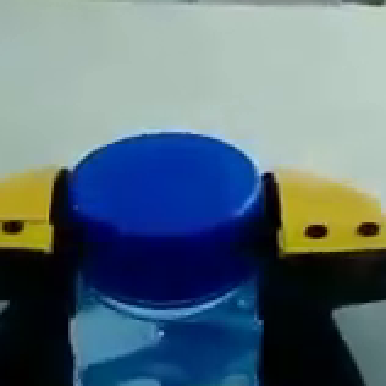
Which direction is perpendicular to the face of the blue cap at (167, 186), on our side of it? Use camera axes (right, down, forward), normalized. [0.02, -0.69, -0.72]
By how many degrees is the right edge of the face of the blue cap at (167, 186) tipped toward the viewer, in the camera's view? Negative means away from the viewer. 0
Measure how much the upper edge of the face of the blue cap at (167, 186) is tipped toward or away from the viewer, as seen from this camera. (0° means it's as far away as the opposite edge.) away by 45°
